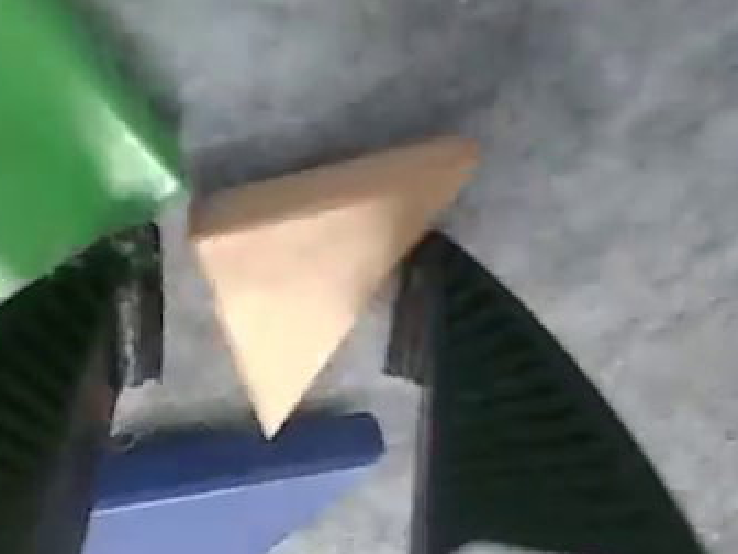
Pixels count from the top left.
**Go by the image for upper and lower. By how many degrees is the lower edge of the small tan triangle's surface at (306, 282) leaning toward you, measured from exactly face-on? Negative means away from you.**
-42

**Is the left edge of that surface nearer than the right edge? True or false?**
True.

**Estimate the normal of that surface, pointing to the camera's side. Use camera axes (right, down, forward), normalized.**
[0.16, 0.66, -0.73]

